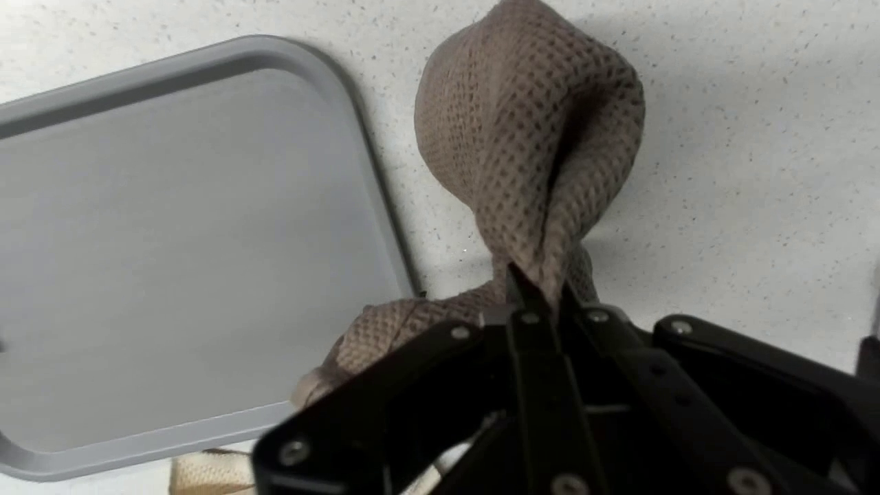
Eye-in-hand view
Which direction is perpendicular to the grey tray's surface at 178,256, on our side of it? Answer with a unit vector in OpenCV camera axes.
x=0.02, y=0.41, z=-0.91

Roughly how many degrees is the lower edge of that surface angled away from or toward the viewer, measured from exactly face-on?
away from the viewer by 28 degrees

